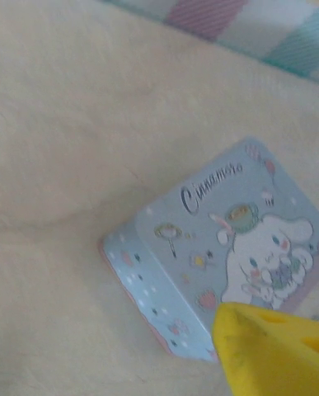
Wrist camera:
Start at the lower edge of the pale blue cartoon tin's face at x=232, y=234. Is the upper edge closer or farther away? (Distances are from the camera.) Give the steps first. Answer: Normal (right, down, forward): (0.53, -0.35, -0.78)
Result: farther away
